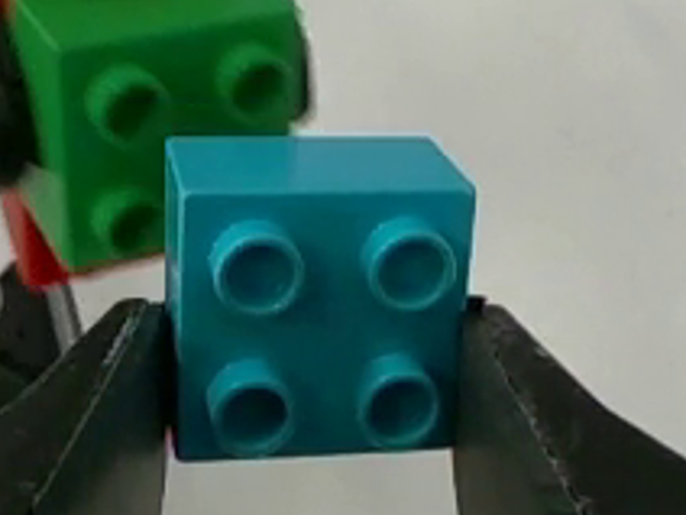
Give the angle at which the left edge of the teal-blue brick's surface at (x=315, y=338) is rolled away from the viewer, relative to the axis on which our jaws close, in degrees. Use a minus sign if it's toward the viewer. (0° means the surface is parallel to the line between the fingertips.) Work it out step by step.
Normal (right, down, forward): x=0.11, y=0.31, z=-0.94
Line between the fingertips: x=1.00, y=-0.01, z=0.01
Result: -6
